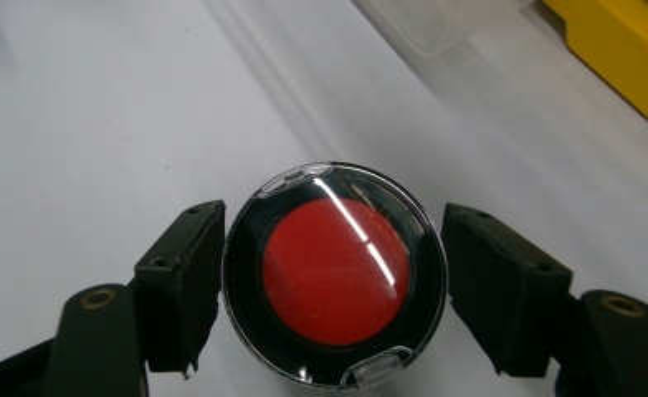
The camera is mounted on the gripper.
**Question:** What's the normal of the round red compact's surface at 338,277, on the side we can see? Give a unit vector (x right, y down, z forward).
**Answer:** (0.05, -0.28, -0.96)

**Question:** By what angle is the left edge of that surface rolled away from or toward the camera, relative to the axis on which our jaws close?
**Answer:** 2° away.

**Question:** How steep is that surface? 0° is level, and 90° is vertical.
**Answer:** 2°.

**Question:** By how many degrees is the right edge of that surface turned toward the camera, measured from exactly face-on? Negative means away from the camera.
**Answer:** -5

